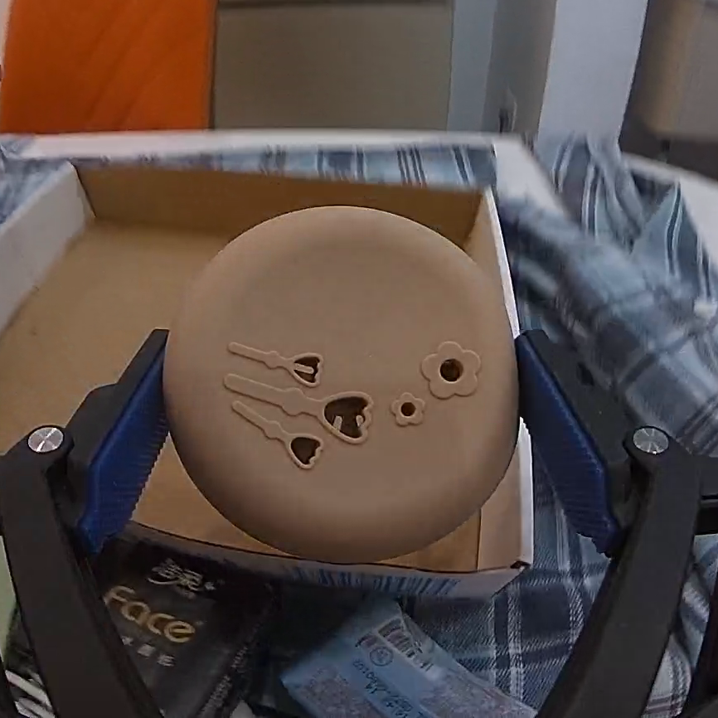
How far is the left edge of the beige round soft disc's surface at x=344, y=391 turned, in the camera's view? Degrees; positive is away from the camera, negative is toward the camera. -3
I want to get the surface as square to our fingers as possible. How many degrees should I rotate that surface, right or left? turn it 5° left
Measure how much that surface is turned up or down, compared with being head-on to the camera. 5° up
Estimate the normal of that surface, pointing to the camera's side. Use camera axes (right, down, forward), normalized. [0.08, -0.15, -0.99]
